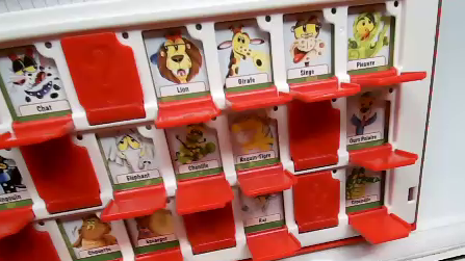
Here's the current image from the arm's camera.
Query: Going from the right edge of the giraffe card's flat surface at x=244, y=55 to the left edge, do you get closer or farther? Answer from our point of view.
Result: closer
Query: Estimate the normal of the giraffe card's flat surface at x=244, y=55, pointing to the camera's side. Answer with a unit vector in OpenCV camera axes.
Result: [0.14, 0.21, -0.97]
